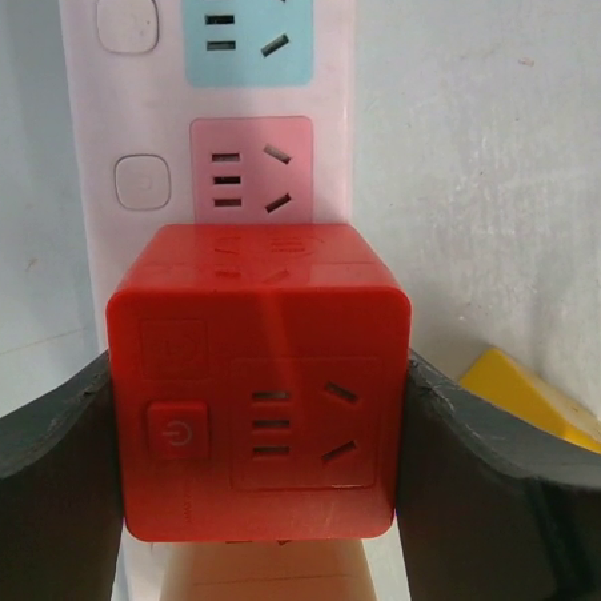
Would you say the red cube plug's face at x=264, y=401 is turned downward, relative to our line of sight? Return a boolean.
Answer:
True
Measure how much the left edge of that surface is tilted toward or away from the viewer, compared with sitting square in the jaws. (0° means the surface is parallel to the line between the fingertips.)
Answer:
3 degrees toward.
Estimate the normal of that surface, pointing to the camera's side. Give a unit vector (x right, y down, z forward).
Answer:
x=0.11, y=0.25, z=-0.96
